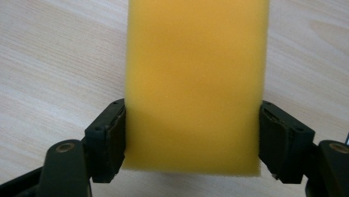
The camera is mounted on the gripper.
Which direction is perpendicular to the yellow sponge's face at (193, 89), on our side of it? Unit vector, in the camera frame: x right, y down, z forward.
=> (-0.04, 0.03, -1.00)
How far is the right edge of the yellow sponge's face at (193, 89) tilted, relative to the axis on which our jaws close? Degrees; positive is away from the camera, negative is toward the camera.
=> -3
